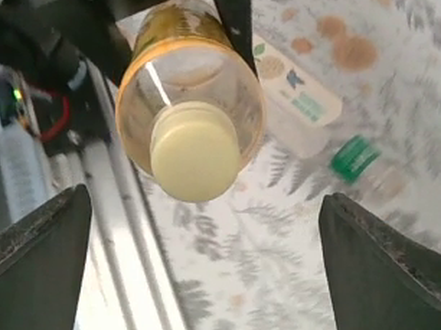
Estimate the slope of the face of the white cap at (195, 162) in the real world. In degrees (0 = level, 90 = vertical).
45°

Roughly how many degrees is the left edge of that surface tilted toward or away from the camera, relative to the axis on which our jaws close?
toward by 5°

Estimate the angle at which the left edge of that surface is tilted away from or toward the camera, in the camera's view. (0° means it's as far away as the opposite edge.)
toward by 4°

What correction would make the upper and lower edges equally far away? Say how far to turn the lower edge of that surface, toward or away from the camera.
turn it toward the camera by 18°

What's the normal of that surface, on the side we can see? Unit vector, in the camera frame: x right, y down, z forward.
x=0.10, y=0.32, z=-0.94

